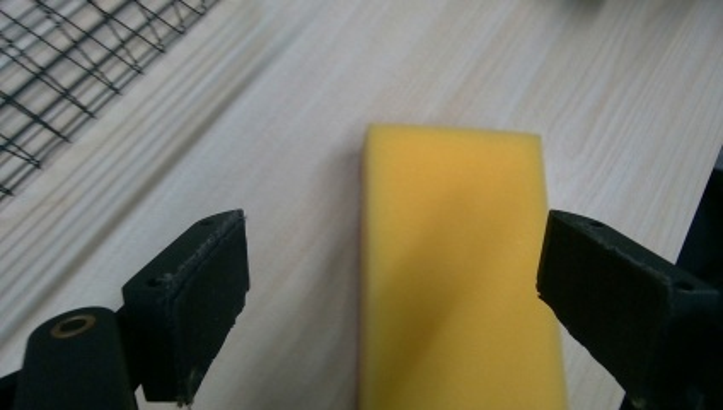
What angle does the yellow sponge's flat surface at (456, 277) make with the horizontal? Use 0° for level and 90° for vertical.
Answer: 1 degree
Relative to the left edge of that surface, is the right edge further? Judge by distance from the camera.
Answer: yes
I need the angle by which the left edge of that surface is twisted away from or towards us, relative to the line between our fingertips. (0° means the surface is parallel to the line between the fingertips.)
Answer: 8 degrees towards
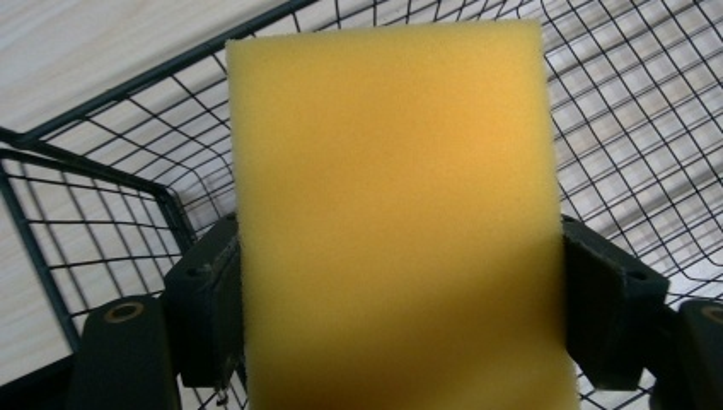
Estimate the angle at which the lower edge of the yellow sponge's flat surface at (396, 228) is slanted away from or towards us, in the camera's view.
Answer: 5 degrees away
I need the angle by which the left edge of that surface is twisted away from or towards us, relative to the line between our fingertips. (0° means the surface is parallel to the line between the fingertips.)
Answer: 2 degrees towards
